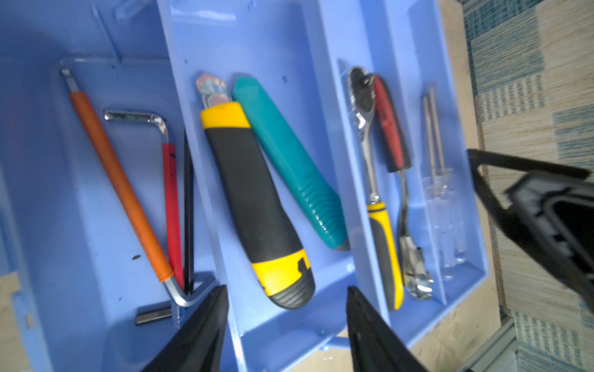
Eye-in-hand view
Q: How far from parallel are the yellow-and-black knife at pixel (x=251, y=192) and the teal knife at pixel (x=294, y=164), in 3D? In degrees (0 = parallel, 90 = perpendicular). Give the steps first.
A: Ends: upper (x=205, y=73); lower (x=297, y=308)
Axis, lower to upper (right, down, forward): [-0.38, -0.92, -0.09]
Other ends: upper (x=239, y=77); lower (x=346, y=248)
Other axis, lower to upper: [-0.55, -0.81, -0.20]
Result: 14°
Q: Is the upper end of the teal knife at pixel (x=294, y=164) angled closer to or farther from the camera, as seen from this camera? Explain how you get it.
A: Ends: upper (x=239, y=77); lower (x=346, y=248)
Axis, lower to upper (right, down, forward): [-0.55, -0.81, -0.20]
Result: closer to the camera
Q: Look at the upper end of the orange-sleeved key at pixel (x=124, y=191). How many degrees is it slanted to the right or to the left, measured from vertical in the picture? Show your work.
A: Ends: upper (x=72, y=84); lower (x=167, y=279)
Result: 26° to the left
